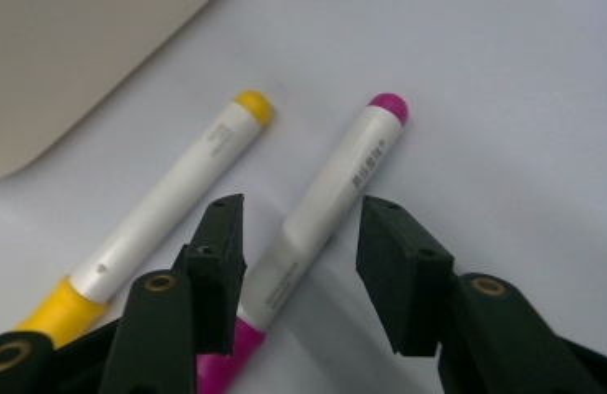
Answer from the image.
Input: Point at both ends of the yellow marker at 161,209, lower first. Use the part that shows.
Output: 40,347 and 262,95
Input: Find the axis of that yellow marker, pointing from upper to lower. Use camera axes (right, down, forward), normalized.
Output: x=-0.61, y=0.76, z=-0.23
